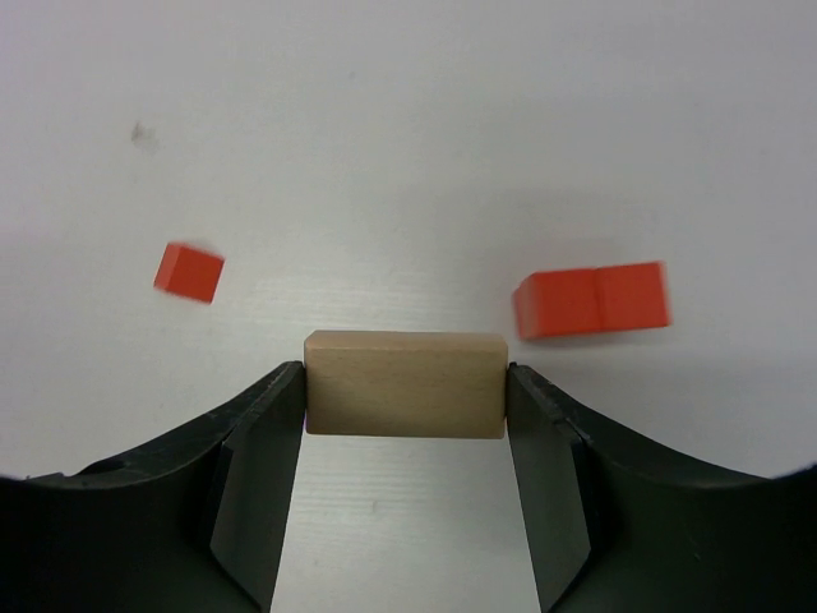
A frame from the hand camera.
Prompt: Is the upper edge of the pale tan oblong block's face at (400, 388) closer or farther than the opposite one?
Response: closer

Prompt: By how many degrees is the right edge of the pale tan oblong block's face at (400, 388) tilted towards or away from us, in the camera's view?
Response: 0°

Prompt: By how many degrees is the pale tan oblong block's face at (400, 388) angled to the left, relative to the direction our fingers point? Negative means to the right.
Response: -1

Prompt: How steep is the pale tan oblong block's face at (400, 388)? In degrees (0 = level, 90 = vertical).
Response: 17°

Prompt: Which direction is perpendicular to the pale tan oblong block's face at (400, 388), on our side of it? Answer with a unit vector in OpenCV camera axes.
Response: [0.01, 0.20, -0.98]

